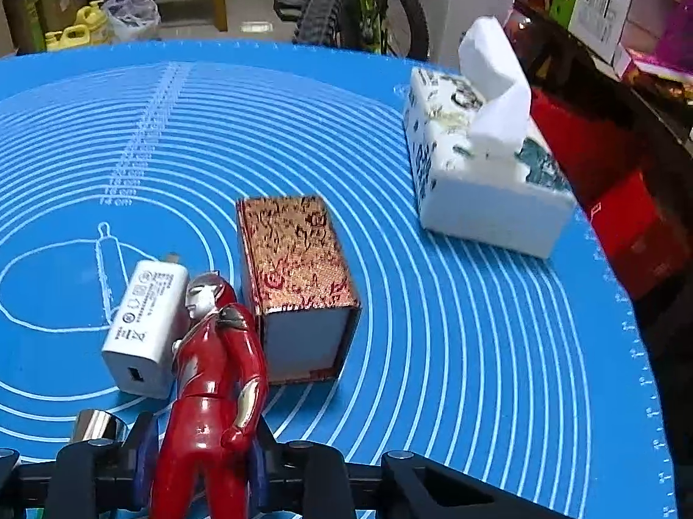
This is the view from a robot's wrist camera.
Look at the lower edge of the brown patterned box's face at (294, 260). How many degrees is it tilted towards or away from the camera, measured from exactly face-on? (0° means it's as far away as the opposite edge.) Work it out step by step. Normal (right, down, forward): x=0.18, y=-0.67, z=-0.72
Result: 42° towards
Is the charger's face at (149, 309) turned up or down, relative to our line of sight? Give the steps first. Normal (right, down, forward): x=0.19, y=-0.67, z=-0.72
Result: up
